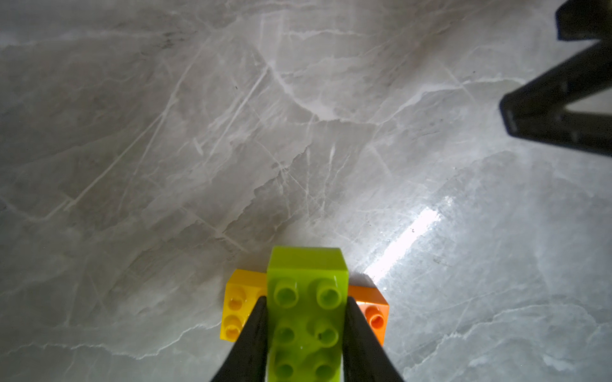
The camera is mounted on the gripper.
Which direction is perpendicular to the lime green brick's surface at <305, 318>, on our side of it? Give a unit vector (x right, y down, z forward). (0.00, 0.07, -1.00)
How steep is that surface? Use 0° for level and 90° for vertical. 2°.
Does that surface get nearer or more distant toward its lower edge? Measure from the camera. More distant.
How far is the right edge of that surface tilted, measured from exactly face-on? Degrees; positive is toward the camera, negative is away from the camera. 0
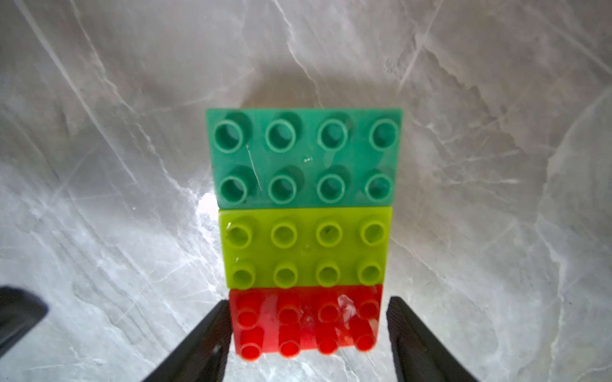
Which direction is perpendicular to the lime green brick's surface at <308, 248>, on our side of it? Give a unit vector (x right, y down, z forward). (0.05, 0.27, -0.96)
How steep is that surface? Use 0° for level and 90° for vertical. 2°.
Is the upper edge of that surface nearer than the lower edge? Yes.
